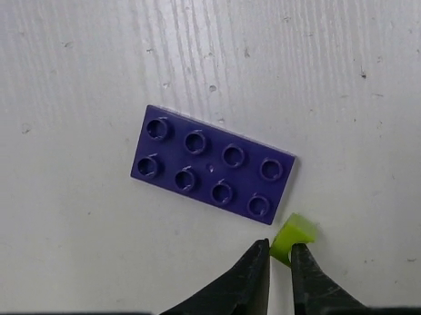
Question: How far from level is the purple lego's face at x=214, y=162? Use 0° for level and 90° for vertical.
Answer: 1°

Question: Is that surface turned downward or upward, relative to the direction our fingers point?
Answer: up

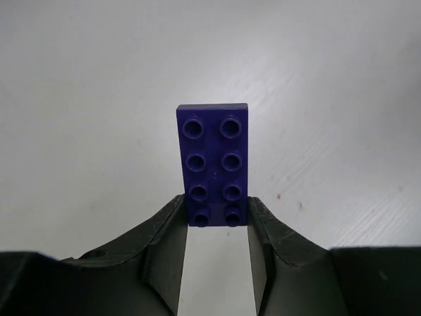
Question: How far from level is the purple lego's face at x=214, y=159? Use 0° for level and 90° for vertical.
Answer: 35°

